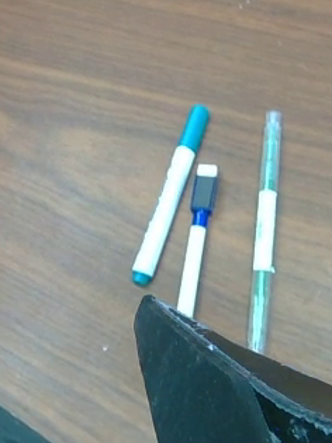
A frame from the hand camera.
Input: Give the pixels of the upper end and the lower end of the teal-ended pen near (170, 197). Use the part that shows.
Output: (202, 105) and (138, 284)
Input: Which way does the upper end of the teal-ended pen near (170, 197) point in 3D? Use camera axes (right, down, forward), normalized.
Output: x=0.31, y=-0.92, z=0.22
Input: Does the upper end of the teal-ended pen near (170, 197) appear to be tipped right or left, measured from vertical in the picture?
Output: right
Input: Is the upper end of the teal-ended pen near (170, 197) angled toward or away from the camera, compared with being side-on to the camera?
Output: away
